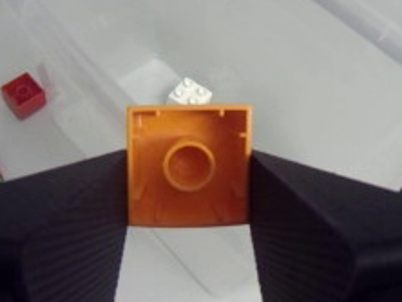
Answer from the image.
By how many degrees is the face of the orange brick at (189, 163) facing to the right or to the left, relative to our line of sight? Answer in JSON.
{"direction": "right", "degrees": 2}
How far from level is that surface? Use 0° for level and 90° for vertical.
36°
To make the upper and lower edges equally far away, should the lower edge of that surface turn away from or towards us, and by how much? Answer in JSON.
{"turn": "towards", "degrees": 6}
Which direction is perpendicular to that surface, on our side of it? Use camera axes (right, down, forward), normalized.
(0.06, 0.08, -1.00)
